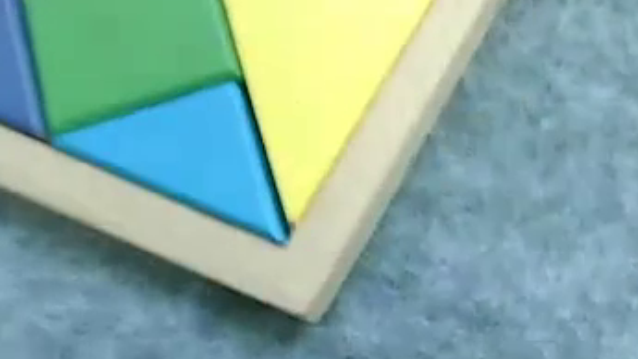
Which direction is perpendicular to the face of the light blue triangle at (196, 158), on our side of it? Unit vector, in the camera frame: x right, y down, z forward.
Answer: [-0.29, -0.36, -0.89]
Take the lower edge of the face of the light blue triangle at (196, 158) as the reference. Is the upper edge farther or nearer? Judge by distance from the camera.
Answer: Farther.
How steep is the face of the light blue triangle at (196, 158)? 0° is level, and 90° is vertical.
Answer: 1°.
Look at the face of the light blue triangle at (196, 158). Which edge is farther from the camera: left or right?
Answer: Left.
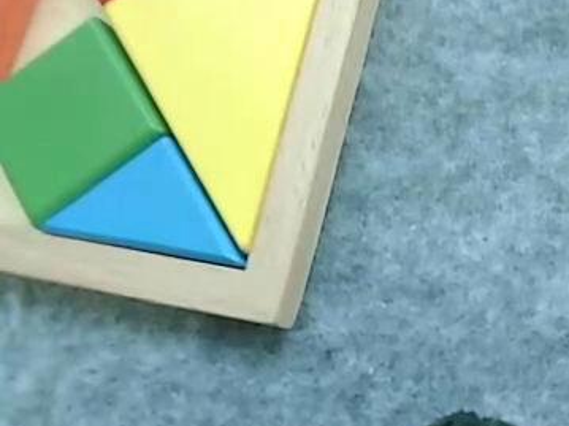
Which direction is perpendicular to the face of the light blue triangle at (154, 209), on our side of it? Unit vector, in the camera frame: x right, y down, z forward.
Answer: [-0.45, -0.27, -0.85]
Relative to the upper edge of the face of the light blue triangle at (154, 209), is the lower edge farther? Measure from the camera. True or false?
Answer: False.
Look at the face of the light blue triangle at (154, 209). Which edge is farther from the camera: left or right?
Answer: Left.
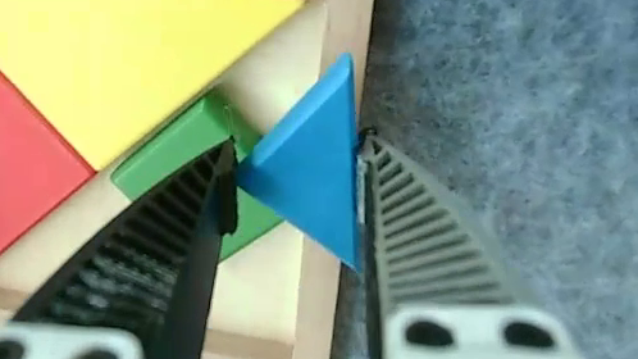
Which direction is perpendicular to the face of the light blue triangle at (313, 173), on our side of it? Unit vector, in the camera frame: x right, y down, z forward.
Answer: [-0.05, 0.52, -0.85]
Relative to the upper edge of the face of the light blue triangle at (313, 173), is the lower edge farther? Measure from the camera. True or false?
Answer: True.
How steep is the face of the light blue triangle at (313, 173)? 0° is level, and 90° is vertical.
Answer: 4°.
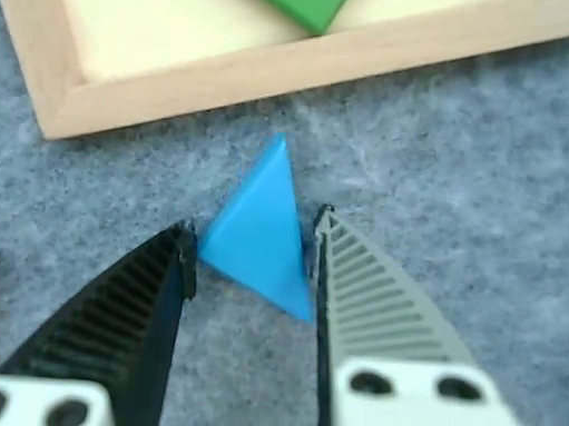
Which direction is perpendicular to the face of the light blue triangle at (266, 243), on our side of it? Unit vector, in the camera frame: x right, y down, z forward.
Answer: [0.10, 0.40, -0.91]
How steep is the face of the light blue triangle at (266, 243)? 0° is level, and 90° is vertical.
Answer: 2°.
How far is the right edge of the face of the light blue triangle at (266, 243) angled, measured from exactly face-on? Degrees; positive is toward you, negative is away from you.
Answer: -4
